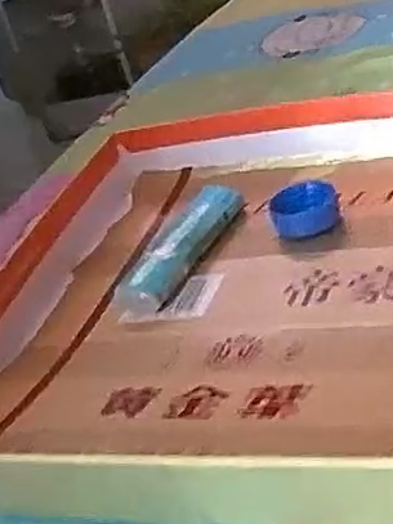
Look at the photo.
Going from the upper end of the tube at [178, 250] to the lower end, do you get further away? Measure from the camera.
no
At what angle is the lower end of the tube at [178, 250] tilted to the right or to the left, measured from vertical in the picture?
38 deg left
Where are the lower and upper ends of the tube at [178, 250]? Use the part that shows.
[128, 315] and [230, 186]
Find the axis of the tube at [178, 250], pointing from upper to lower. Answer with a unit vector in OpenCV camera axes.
[-0.46, 0.61, -0.65]
